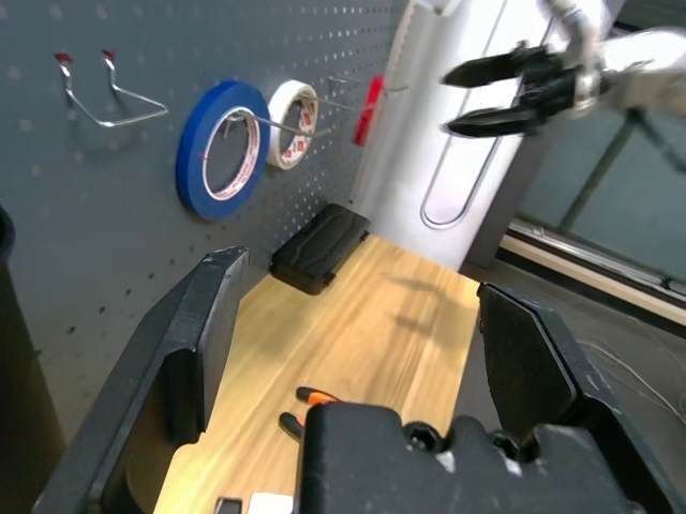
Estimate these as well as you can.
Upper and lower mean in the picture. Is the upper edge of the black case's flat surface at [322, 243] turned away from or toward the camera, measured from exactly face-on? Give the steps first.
Normal (right, down, forward): (0.23, -0.78, -0.59)
Result: away
